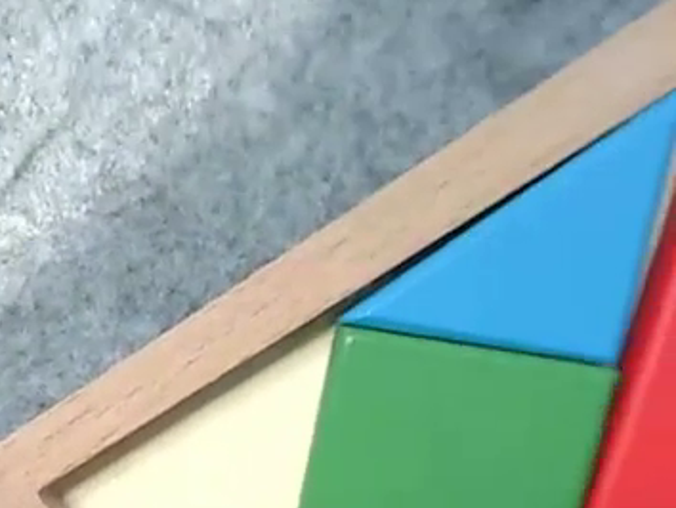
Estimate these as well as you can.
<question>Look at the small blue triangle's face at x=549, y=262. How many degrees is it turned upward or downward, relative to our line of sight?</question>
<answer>7° upward</answer>
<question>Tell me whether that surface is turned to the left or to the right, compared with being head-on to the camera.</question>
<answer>To the right</answer>
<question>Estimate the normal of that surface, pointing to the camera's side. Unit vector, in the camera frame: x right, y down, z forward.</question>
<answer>(0.10, -0.13, -0.99)</answer>
